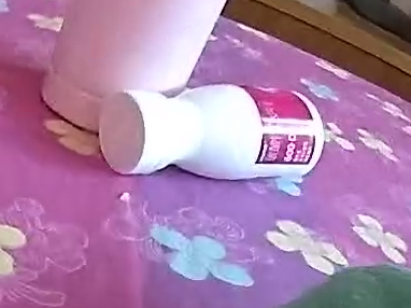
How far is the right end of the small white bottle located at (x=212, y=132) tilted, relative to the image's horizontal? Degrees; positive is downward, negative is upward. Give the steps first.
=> Ends: right (x=325, y=136); left (x=98, y=135)
Result: 0
